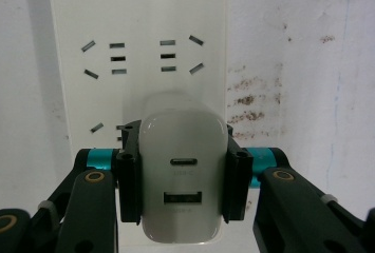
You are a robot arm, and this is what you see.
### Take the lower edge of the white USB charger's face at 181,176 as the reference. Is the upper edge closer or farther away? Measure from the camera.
closer

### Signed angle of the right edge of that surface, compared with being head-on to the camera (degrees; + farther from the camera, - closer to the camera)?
8

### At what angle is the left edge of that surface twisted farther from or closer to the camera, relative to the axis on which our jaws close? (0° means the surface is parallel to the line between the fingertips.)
0 degrees

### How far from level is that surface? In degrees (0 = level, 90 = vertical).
1 degree

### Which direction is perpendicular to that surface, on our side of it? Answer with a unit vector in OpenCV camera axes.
(0.15, 0.24, -0.96)

